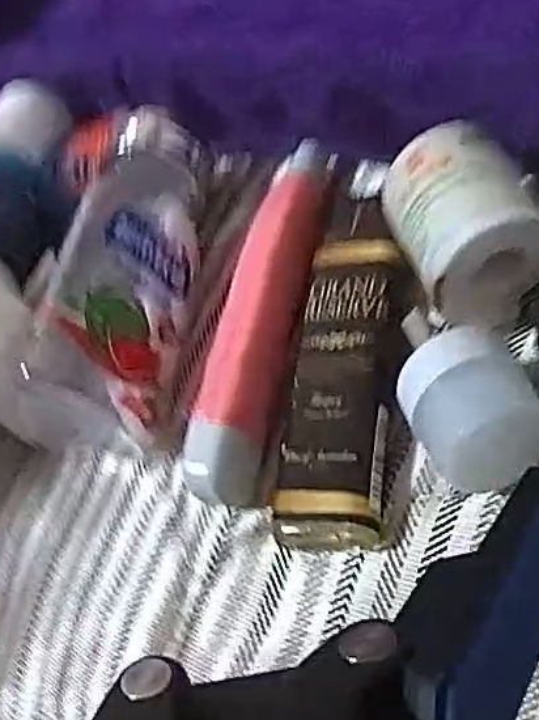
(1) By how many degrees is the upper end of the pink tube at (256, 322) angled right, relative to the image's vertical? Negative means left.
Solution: 15
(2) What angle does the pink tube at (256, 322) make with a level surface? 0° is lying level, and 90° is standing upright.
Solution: 0°
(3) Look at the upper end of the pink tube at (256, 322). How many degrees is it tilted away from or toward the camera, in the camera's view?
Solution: 27° away
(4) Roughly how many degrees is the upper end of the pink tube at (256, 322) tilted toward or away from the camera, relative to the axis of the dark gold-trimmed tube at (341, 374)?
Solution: 3° toward
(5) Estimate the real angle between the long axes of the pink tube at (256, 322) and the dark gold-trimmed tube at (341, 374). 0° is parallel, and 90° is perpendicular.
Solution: 4°
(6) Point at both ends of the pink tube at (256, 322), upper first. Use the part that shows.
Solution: (313, 146) and (216, 502)
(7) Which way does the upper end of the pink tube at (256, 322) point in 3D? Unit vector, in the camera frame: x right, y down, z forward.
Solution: x=0.25, y=-0.89, z=0.39
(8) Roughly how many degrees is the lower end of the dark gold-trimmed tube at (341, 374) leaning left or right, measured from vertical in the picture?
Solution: 8° left
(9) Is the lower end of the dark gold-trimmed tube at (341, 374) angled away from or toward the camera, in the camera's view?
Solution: Toward
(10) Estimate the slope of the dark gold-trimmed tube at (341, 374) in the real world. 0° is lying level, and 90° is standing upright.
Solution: 1°
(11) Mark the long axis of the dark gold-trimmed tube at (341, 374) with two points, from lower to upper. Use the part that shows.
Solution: (323, 554) and (373, 196)
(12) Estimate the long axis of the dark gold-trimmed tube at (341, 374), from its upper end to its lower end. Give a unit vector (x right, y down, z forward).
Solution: x=-0.19, y=0.88, z=-0.44
